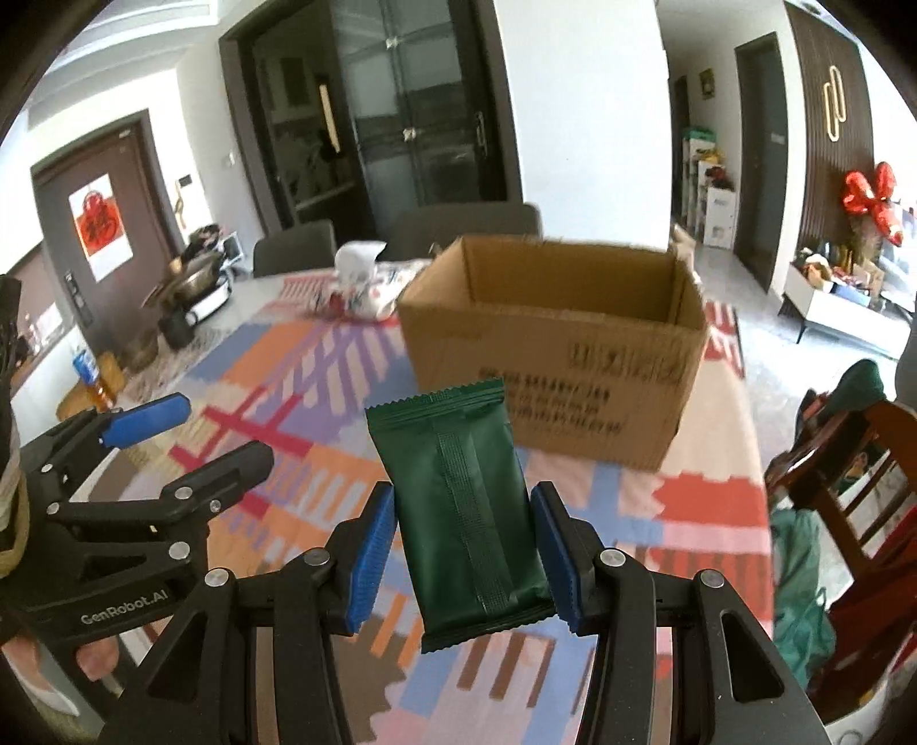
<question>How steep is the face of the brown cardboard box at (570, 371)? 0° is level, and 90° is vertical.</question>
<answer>88 deg.</answer>
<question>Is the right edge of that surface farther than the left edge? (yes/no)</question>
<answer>No.</answer>
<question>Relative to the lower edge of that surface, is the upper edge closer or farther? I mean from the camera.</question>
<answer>Closer.</answer>
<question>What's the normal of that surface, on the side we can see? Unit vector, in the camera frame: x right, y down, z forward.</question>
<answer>(-0.39, 0.64, -0.66)</answer>
